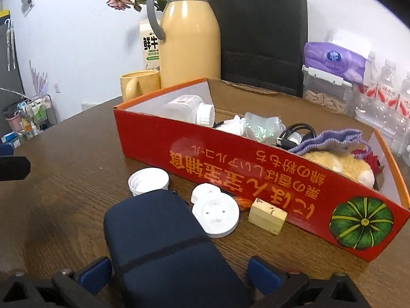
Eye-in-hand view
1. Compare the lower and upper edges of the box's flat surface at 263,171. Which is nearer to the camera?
upper
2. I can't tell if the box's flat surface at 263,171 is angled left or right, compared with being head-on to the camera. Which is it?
left
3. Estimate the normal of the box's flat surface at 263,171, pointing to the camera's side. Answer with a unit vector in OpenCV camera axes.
(-0.51, 0.45, -0.73)
